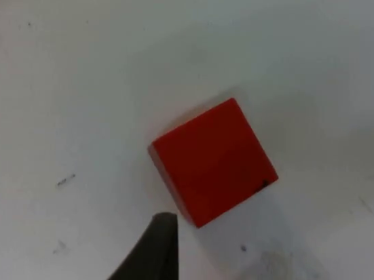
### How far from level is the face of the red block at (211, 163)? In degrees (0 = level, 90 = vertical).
1 degree.

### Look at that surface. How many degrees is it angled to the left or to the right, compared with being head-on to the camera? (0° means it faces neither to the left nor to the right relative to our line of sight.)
12 degrees right.

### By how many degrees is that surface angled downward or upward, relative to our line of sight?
2 degrees up.

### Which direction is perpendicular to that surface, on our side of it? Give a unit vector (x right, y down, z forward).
x=0.15, y=-0.09, z=-0.98

